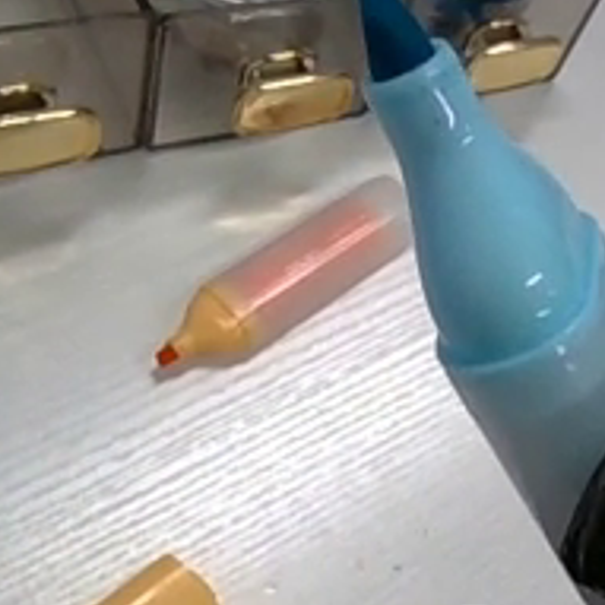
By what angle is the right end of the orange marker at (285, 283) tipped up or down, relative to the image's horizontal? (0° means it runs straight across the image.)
up by 35°
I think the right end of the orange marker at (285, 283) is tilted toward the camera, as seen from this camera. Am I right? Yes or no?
no
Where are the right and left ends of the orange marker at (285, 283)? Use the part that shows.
(410, 196) and (156, 374)
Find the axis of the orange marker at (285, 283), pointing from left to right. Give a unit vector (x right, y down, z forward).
[0.73, -0.55, 0.40]
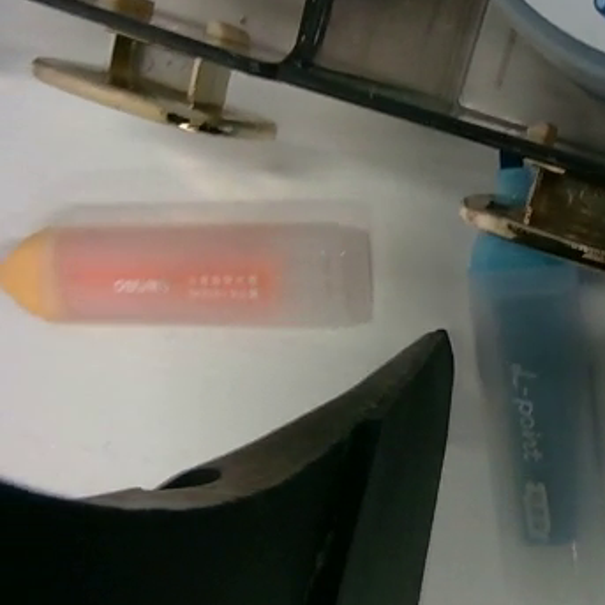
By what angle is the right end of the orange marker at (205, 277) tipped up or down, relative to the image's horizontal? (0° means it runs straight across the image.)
down by 1°
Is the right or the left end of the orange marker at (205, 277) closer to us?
right
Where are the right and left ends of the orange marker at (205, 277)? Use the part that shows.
(371, 278) and (0, 275)
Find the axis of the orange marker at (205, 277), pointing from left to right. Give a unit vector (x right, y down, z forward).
[0.90, 0.02, -0.44]
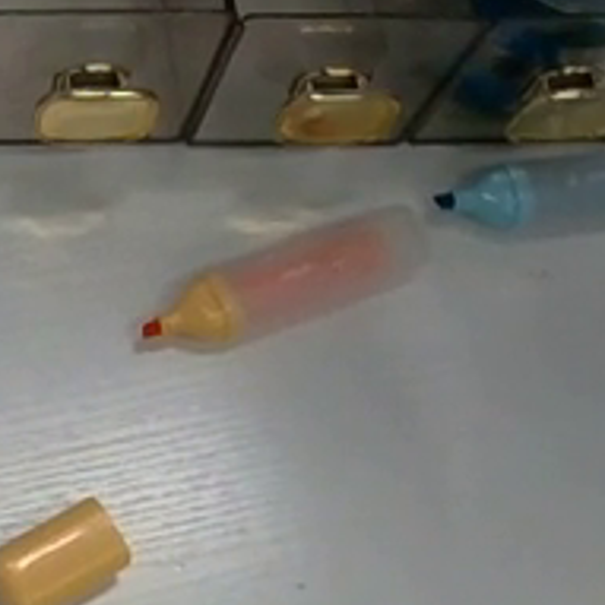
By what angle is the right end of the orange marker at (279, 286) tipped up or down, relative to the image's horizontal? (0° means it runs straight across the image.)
up by 20°
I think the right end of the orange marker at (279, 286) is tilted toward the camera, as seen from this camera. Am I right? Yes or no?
no
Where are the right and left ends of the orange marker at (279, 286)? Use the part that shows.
(426, 233) and (141, 336)
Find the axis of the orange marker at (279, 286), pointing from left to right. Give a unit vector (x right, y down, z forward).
[0.83, -0.29, 0.48]
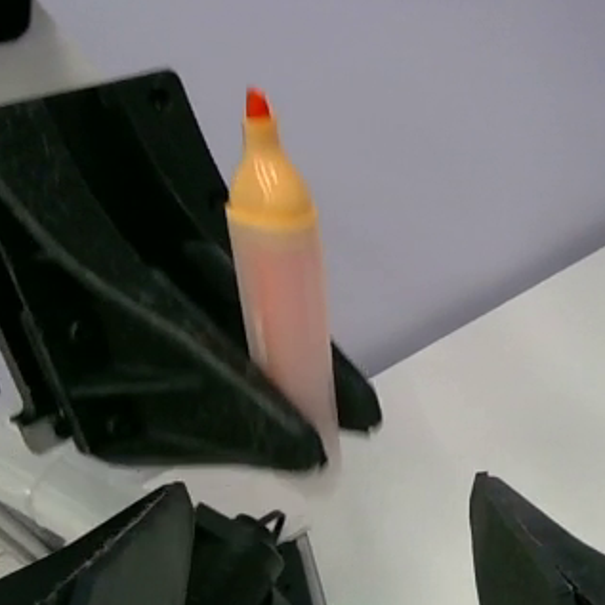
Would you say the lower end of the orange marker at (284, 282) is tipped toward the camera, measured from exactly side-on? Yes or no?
no
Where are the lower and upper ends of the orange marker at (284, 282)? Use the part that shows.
(318, 461) and (248, 89)
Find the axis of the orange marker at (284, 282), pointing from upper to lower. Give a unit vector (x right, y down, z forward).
[0.16, 0.93, 0.34]
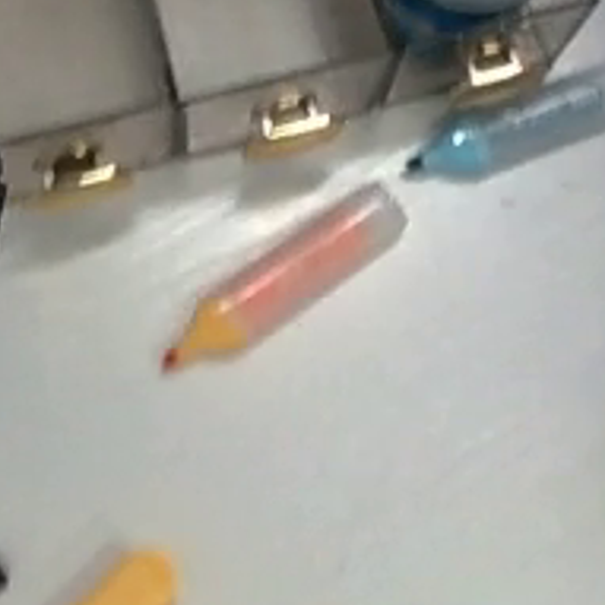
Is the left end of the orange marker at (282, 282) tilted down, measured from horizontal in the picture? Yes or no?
yes
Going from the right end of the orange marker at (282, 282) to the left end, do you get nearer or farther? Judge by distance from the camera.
nearer
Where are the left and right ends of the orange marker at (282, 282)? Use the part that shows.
(163, 366) and (396, 201)
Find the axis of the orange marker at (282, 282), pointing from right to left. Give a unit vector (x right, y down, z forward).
[-0.81, 0.57, -0.17]
